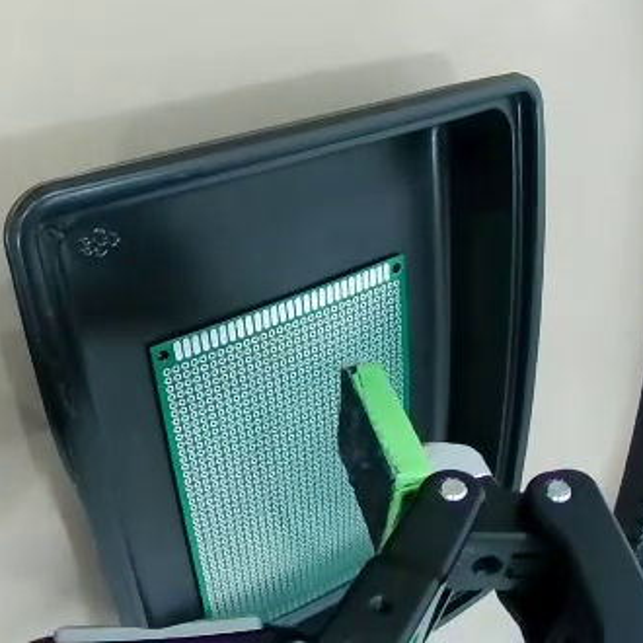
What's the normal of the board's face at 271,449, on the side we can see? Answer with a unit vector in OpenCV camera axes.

x=0.58, y=0.34, z=-0.74

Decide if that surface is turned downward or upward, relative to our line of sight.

down

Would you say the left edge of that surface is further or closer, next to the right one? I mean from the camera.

closer

